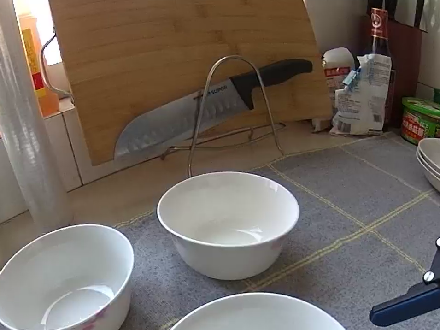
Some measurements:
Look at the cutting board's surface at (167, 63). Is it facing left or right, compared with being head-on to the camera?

right

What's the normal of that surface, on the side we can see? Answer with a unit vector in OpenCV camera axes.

x=0.46, y=-0.02, z=-0.89

